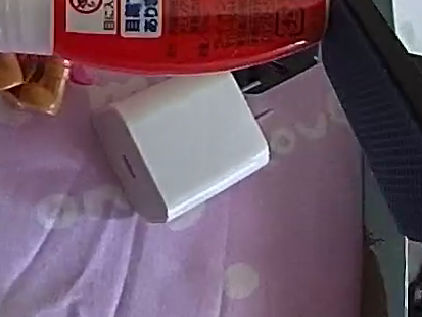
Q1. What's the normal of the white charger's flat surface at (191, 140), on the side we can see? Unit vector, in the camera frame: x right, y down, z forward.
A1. x=0.48, y=-0.09, z=-0.87

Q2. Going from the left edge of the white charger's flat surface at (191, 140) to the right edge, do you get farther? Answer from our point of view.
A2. yes

